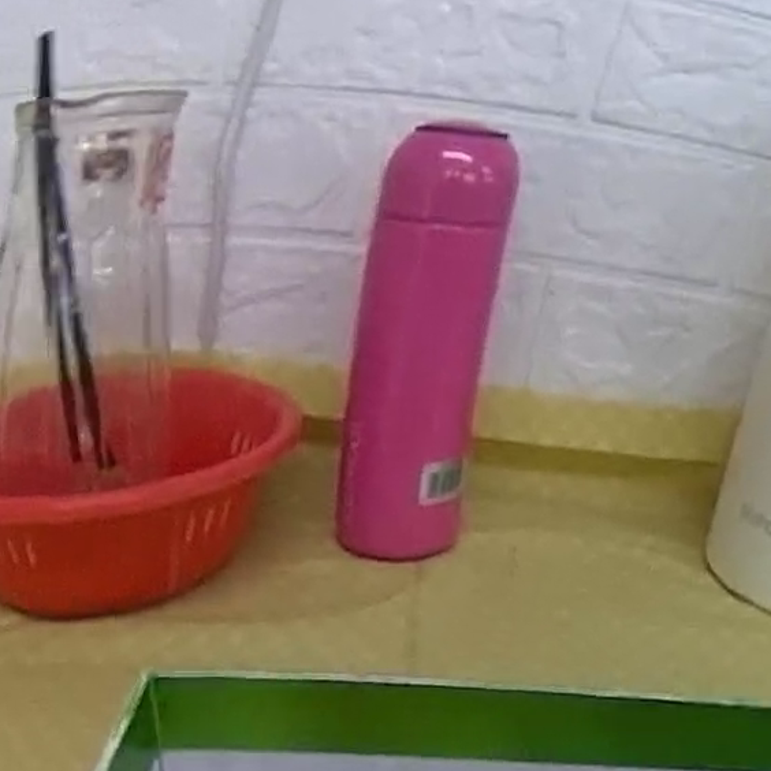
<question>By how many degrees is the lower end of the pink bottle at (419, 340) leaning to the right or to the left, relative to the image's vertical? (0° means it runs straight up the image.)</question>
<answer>to the left by 9°</answer>
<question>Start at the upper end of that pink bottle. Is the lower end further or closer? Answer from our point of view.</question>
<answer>further</answer>
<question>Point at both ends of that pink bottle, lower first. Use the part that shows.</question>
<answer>(396, 560) and (461, 124)</answer>
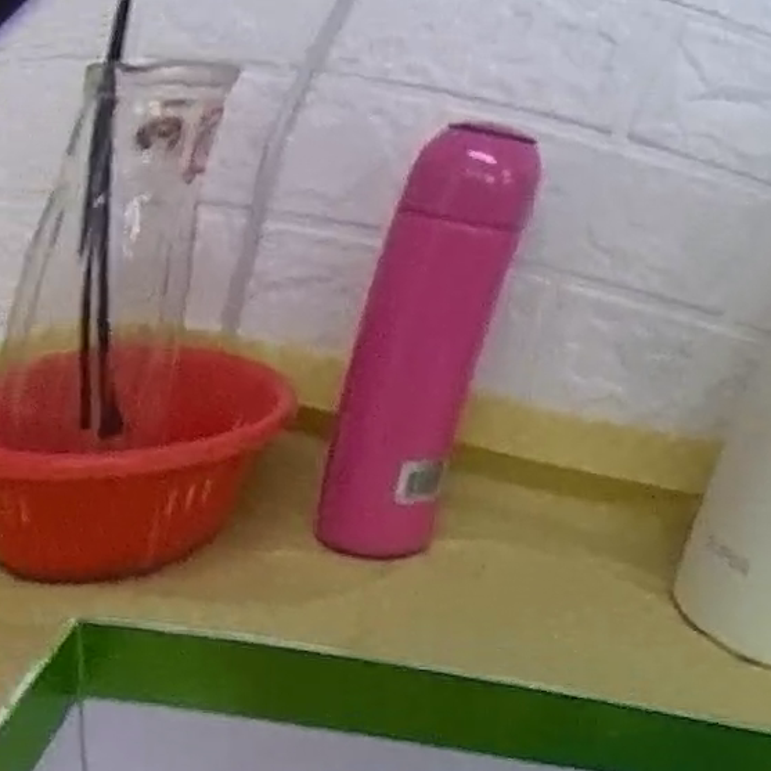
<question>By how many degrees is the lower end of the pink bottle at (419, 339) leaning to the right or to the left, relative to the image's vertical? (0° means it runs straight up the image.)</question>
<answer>to the left by 17°</answer>
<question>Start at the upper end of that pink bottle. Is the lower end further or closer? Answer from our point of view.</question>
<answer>further</answer>
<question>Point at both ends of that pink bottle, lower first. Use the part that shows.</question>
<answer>(365, 559) and (498, 126)</answer>
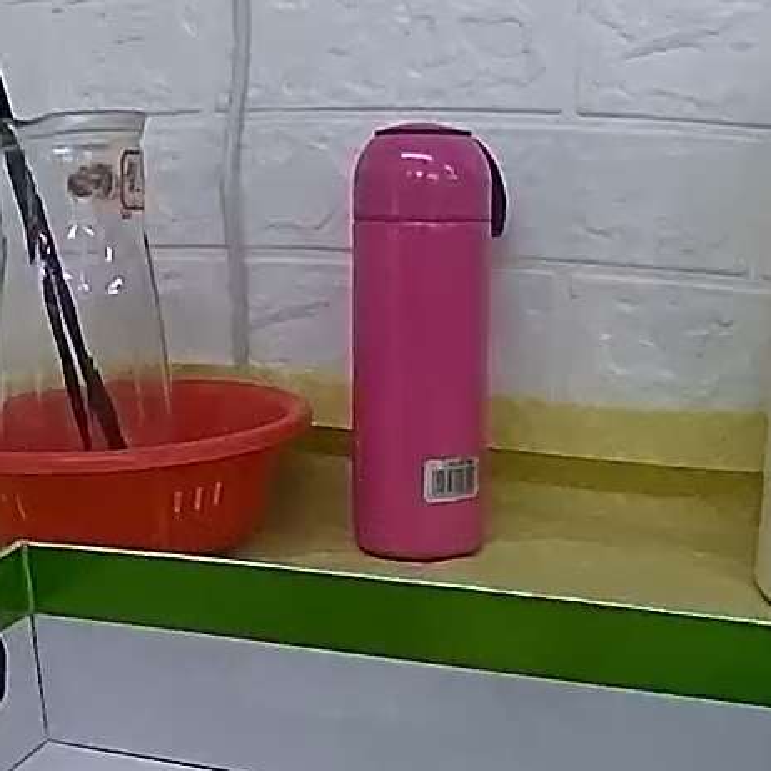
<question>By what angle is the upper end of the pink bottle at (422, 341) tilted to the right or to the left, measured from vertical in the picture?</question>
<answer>to the right by 1°</answer>
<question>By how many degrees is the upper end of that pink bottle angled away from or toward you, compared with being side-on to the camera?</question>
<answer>toward me by 6°</answer>
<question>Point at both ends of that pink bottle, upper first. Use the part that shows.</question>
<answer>(428, 124) and (417, 559)</answer>
